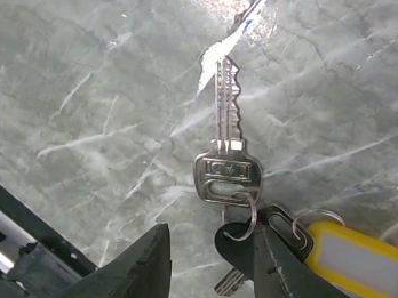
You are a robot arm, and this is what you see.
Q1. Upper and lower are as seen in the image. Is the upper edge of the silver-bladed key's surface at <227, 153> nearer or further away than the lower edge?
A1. nearer

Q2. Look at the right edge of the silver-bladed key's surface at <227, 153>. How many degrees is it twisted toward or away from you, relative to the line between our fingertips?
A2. toward by 21°

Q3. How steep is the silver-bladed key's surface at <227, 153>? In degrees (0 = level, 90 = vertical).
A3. 3°

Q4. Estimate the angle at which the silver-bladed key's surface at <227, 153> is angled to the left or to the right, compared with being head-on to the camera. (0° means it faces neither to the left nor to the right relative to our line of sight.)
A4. left by 23°

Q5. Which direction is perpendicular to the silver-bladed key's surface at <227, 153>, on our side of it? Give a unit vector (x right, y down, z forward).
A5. (-0.42, 0.35, -0.84)

